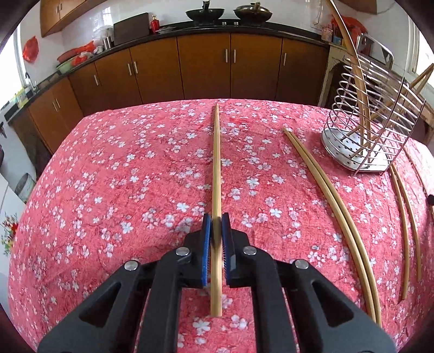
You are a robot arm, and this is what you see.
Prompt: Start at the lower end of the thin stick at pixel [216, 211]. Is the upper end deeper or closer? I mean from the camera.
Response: deeper

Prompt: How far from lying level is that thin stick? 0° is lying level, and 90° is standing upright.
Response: 0°

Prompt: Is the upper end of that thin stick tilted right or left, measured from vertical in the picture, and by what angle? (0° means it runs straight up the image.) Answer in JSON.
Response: {"direction": "none", "degrees": 0}

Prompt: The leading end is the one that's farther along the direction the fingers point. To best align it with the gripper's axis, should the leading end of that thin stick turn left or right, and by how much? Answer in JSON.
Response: {"turn": "none", "degrees": 0}

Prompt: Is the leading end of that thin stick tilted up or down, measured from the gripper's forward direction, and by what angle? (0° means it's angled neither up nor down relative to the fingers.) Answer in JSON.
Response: {"direction": "up", "degrees": 36}

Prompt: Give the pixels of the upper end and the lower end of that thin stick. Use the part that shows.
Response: [217, 103] and [216, 317]

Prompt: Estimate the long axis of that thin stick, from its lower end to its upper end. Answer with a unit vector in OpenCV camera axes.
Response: x=0.00, y=-0.78, z=0.63

